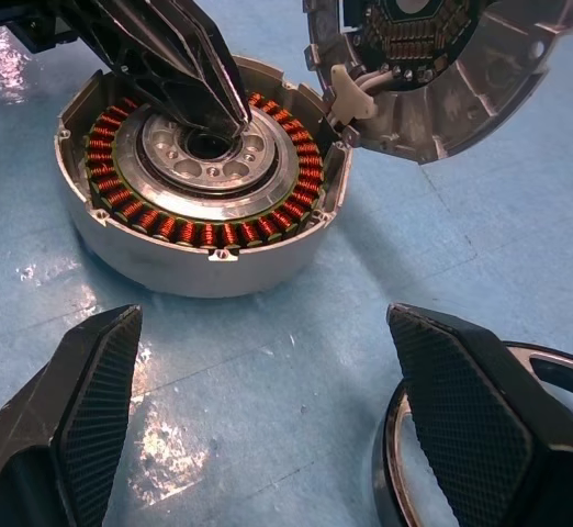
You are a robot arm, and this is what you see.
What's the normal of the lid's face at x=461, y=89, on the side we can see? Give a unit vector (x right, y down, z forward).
[-0.90, 0.17, -0.39]
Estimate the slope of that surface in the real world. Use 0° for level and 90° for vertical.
88 deg
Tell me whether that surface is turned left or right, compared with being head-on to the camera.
Left
